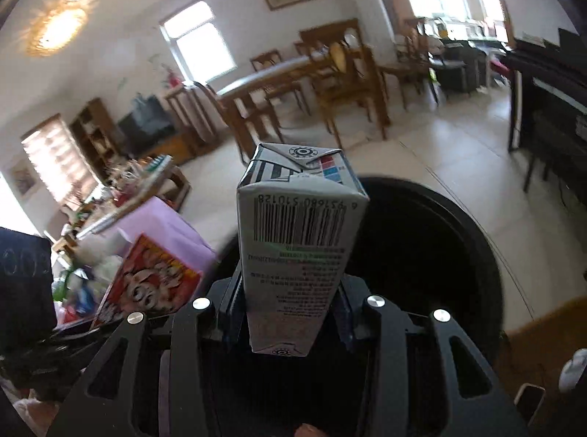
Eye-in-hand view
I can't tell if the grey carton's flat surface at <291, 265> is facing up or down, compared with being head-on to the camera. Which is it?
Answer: down
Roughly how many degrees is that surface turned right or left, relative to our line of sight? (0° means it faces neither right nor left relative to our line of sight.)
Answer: 4° left
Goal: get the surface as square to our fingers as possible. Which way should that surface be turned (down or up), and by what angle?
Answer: turn it 13° up
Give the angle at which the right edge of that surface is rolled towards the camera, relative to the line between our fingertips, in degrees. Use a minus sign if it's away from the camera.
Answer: 3
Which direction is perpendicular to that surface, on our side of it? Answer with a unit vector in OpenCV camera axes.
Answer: (-0.04, 0.52, -0.85)
